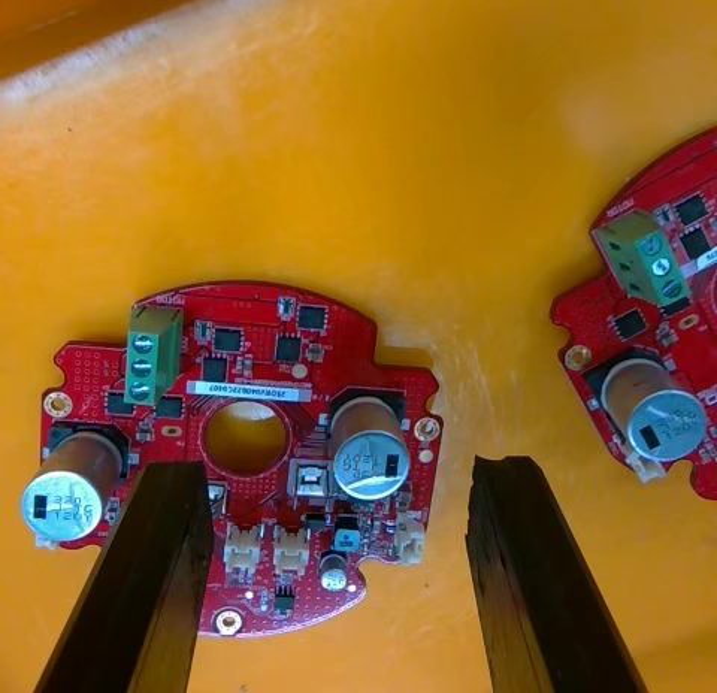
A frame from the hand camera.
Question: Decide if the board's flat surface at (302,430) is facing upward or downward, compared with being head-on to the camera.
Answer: Downward

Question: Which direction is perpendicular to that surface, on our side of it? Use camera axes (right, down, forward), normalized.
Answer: (0.09, 0.39, -0.92)

